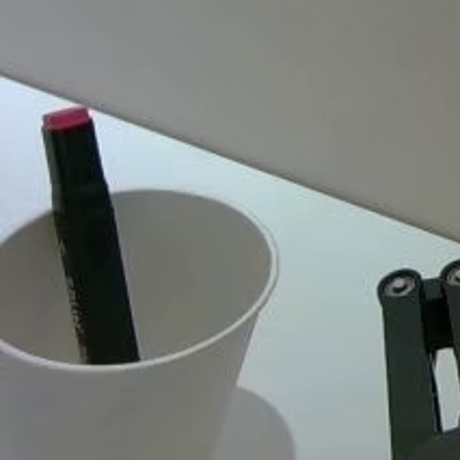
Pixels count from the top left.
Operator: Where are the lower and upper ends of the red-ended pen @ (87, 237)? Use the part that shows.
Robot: (114, 368) and (61, 110)
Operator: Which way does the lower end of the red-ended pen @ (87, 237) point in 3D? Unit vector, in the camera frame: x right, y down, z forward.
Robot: x=0.23, y=0.93, z=0.28
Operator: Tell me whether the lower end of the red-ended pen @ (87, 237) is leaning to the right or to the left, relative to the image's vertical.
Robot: Right.
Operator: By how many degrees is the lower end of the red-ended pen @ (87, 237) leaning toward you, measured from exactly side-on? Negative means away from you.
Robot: -15
